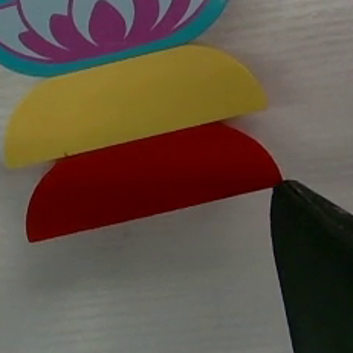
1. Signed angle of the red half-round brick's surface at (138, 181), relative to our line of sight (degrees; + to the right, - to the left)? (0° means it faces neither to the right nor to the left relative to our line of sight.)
2
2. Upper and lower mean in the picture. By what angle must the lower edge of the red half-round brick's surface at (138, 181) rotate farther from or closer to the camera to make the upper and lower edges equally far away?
turn it closer to the camera by 16°
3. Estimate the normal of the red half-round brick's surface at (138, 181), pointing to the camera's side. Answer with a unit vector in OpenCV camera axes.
x=0.10, y=0.26, z=-0.96
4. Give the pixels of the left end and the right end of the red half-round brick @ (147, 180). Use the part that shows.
(22, 214) and (273, 145)
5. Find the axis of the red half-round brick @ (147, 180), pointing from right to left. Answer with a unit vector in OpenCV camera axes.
x=-0.96, y=0.27, z=-0.04
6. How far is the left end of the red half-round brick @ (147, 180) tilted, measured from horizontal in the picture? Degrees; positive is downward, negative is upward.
15
